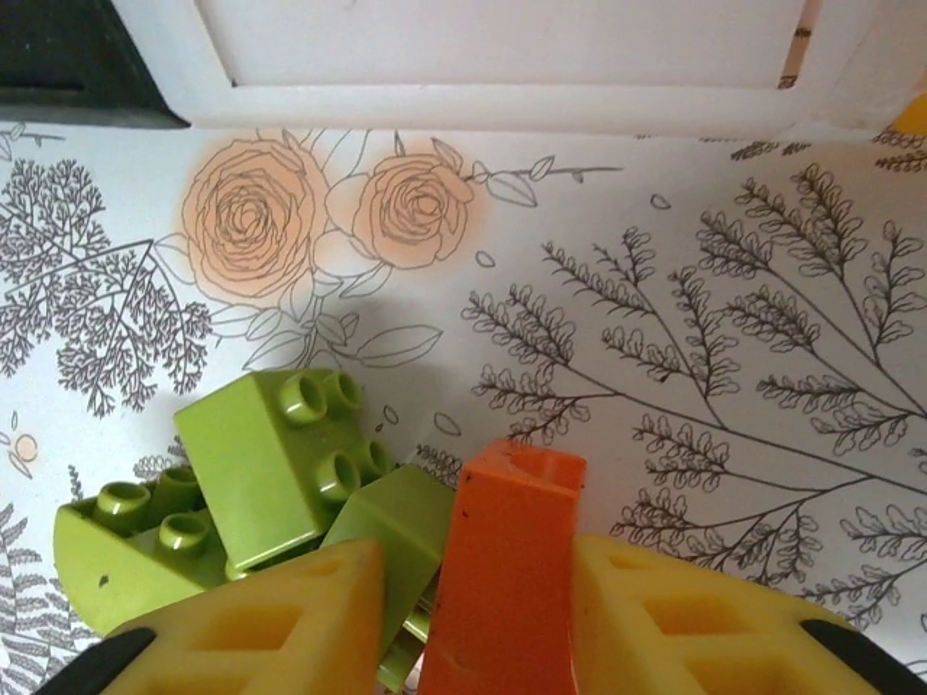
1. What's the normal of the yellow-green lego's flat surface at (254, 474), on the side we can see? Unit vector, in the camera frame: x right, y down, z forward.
x=-0.25, y=-0.02, z=-0.97
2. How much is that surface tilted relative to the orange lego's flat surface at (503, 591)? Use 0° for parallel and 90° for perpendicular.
4 deg
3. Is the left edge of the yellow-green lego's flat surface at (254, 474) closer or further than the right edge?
Further
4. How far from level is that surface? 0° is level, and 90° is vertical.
1 deg
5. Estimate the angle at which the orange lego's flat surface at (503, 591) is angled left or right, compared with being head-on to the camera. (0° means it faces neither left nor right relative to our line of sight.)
8 deg left
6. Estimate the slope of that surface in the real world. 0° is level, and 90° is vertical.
4 deg
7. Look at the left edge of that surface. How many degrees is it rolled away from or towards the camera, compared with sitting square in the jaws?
11 deg away from the camera
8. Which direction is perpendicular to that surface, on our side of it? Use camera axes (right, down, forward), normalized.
x=-0.19, y=-0.05, z=-0.98
